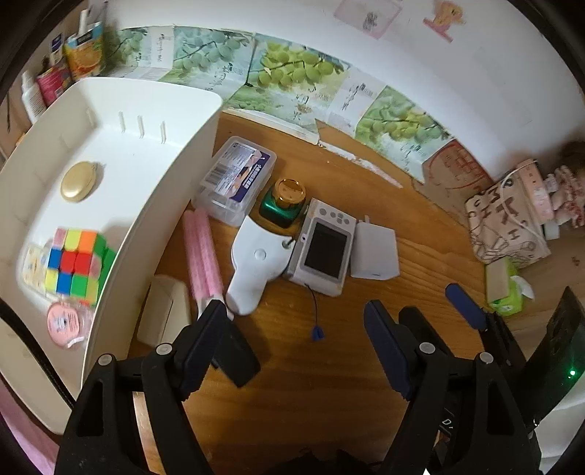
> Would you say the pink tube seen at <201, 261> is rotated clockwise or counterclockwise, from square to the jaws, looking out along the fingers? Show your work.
Ends: upper <195, 209>; lower <211, 312>
Axis, lower to upper (right, down, forward): [-0.27, -0.91, 0.32]
Fingers: [-0.01, -0.23, 0.97]
Result: CCW.
